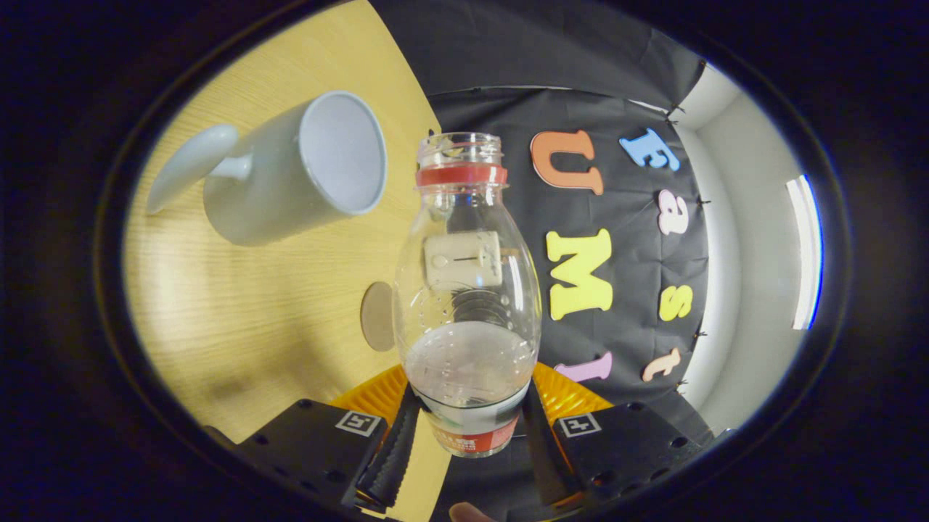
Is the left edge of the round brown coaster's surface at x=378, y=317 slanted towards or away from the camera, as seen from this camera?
towards
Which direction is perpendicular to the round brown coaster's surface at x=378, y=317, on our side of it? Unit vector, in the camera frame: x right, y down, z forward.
(0.97, -0.11, -0.22)
